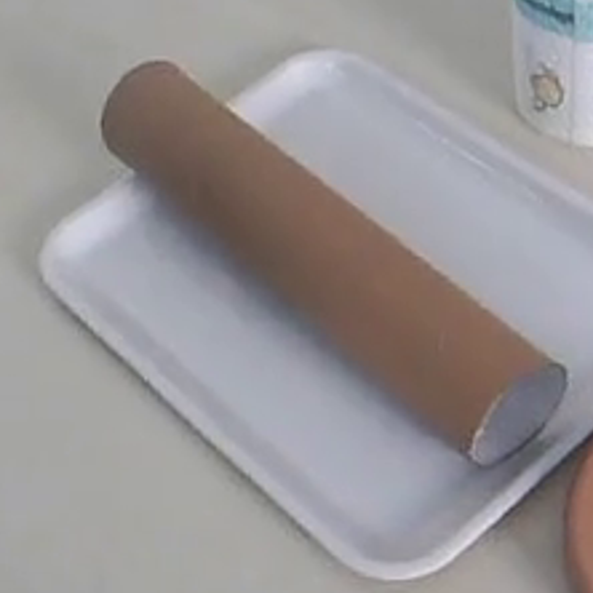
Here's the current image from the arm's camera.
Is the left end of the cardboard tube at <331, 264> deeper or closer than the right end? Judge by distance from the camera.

deeper

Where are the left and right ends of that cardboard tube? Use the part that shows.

<118, 83> and <534, 437>

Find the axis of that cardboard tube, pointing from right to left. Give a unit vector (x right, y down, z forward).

(-0.62, -0.55, 0.56)

